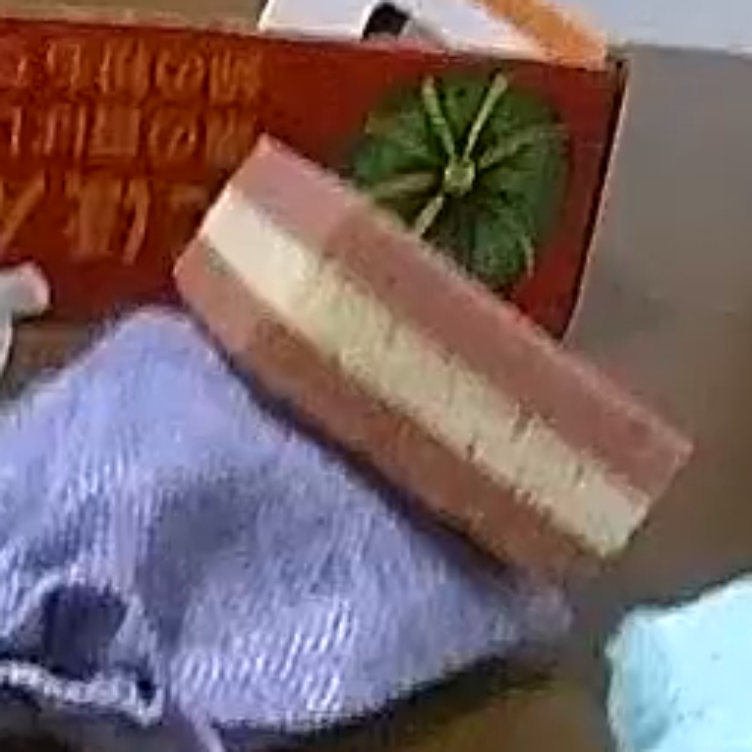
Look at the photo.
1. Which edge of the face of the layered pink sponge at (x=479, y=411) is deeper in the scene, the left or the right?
Right.
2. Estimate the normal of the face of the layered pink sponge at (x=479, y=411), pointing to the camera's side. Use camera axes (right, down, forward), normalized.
[0.21, 0.16, -0.96]
